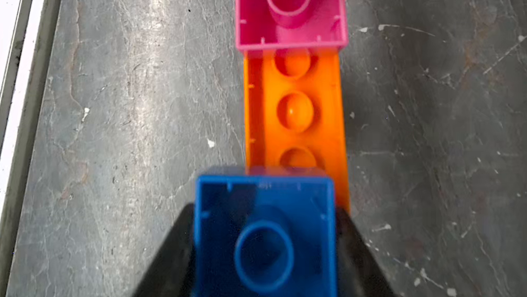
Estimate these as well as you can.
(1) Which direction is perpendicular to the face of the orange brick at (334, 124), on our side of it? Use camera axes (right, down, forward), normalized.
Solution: (-0.01, 0.11, -0.99)
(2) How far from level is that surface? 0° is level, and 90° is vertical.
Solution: 4 deg
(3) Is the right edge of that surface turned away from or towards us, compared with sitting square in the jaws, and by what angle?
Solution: away from us by 1 deg
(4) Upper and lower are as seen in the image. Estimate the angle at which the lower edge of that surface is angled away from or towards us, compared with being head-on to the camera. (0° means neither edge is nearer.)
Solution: away from us by 3 deg
